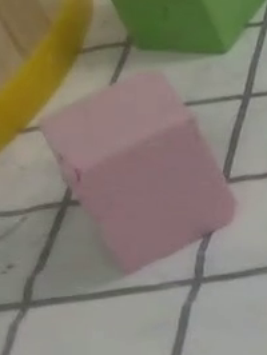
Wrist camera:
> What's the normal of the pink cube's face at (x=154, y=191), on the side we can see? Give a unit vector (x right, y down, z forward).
[0.26, 0.49, -0.83]
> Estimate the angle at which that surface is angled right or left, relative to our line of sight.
18° right
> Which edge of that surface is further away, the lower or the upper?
lower
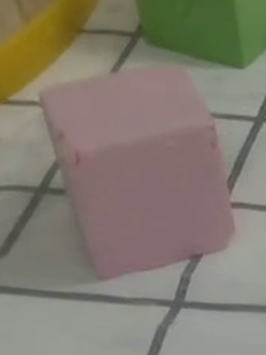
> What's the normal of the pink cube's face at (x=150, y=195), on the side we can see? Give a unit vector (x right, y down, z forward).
[0.20, 0.52, -0.83]
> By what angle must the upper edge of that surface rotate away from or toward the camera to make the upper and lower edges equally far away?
turn it 33° away from the camera
